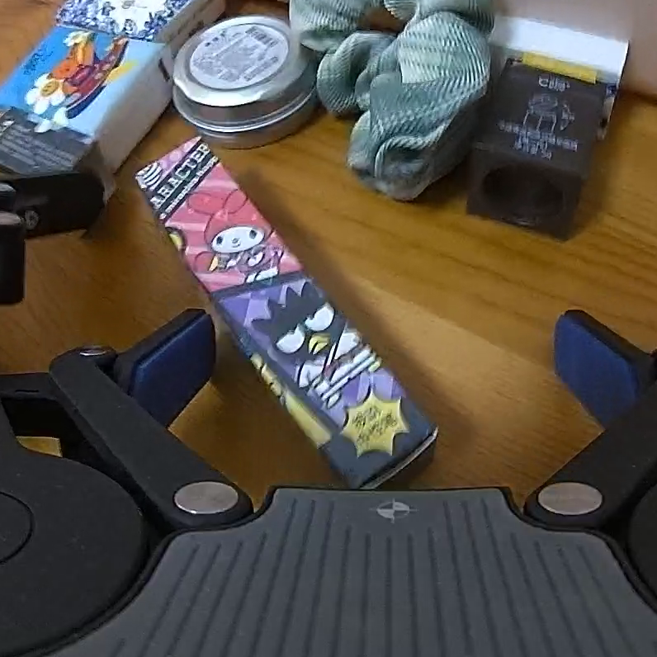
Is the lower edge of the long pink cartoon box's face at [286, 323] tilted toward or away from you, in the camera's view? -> toward
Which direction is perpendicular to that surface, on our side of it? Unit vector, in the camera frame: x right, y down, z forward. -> x=-0.13, y=-0.42, z=-0.90
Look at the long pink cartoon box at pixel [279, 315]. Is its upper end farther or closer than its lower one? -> farther
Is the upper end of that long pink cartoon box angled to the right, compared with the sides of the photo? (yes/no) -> no
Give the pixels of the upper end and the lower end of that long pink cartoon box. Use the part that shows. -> [167, 150] and [401, 472]
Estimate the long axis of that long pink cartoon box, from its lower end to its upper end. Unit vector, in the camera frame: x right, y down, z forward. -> x=-0.56, y=-0.72, z=0.42
